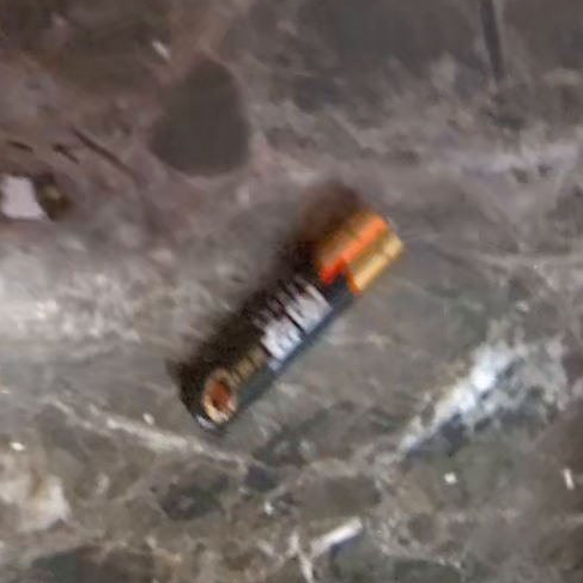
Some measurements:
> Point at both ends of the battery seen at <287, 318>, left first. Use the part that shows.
<188, 409> and <388, 223>
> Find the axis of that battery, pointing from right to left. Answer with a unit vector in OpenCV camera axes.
(-0.74, 0.67, 0.05)
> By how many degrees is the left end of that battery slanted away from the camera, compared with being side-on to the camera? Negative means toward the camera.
5
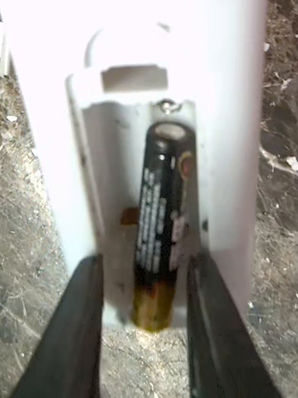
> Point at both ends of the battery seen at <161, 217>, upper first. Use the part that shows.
<170, 120> and <150, 331>
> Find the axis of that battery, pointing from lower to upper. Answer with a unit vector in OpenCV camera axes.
(0.09, -0.86, -0.50)
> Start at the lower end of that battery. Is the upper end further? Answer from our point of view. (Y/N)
N
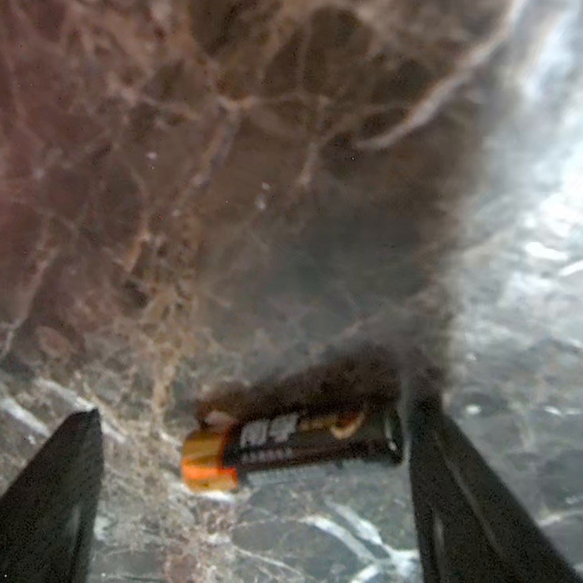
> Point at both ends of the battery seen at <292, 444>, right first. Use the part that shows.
<401, 421> and <181, 467>
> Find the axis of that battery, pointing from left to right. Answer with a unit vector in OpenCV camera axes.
(0.88, -0.26, -0.39)
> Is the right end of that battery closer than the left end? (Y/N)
Y
